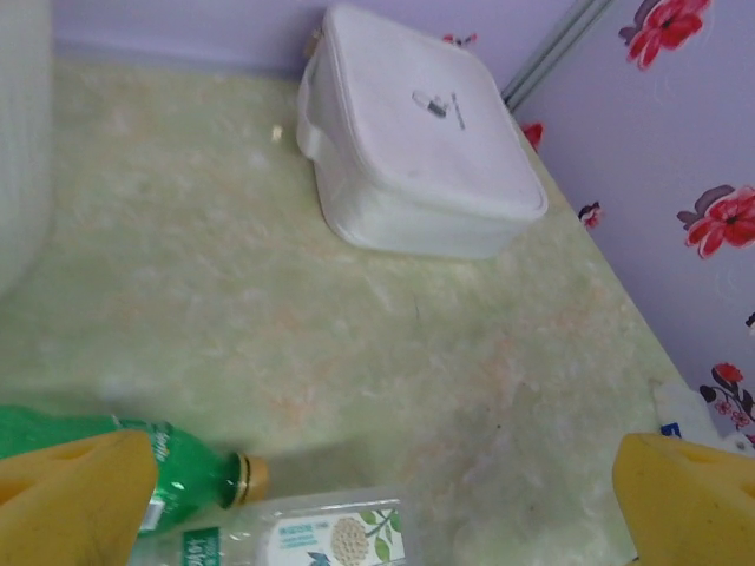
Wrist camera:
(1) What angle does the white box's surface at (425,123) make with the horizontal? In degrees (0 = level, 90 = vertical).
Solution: 1°
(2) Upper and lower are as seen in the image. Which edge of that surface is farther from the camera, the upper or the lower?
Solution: upper
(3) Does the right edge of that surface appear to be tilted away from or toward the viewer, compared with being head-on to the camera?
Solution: away
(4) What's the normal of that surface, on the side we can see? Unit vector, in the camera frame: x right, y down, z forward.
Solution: [0.45, -0.47, -0.75]
